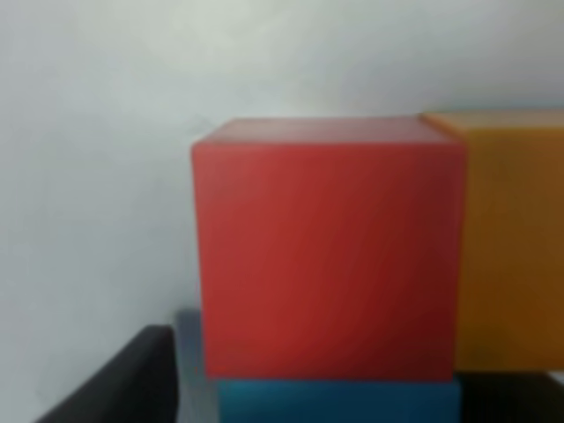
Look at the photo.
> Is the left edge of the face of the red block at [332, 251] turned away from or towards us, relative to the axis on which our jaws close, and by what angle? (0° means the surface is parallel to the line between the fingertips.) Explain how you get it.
Normal (right, down, forward): x=-0.05, y=0.28, z=-0.96
Line between the fingertips: x=1.00, y=-0.01, z=0.00
Result: Away by 3 deg.
